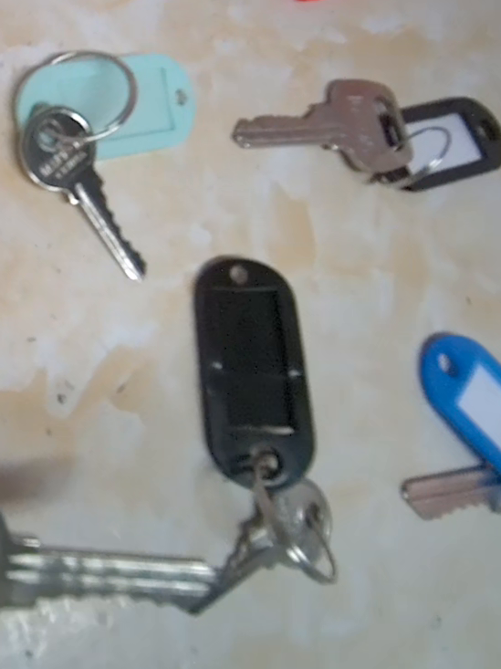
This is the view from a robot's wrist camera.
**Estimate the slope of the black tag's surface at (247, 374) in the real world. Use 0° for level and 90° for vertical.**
10°.

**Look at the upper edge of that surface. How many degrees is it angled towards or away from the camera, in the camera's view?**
Away by 7°.

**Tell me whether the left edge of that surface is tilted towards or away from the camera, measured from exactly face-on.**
Towards.

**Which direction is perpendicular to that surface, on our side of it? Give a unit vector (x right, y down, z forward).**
(0.56, -0.15, -0.81)

